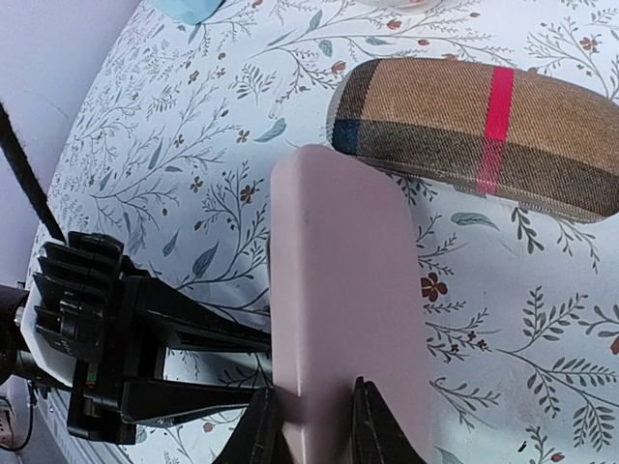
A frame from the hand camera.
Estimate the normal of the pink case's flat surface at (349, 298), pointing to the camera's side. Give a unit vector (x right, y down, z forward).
[0.72, -0.23, -0.66]
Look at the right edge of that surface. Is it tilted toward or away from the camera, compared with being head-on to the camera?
Away
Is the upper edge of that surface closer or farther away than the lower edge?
Farther away
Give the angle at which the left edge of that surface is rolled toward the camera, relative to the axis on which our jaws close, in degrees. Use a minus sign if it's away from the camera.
47
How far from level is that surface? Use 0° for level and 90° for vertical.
74 degrees
